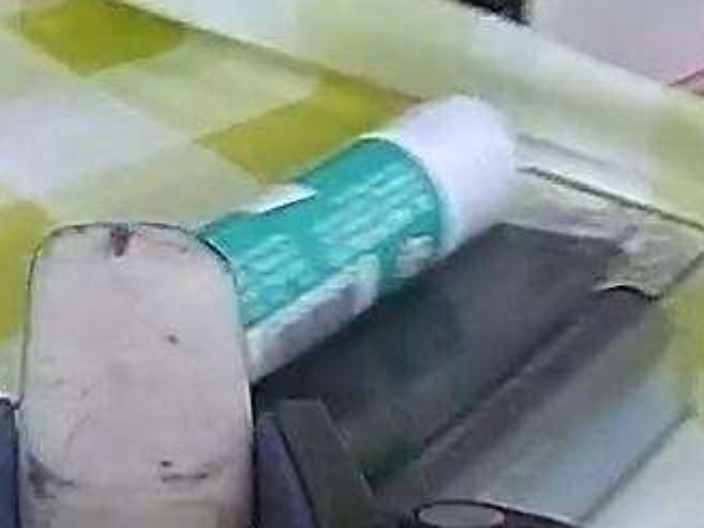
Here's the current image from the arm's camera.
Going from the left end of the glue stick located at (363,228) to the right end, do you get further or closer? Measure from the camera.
Further
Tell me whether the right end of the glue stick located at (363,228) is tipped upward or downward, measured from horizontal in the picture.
Up
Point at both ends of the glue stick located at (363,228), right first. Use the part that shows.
(506,124) and (218,329)
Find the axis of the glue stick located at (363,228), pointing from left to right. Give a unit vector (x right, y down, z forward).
x=0.57, y=-0.41, z=0.71
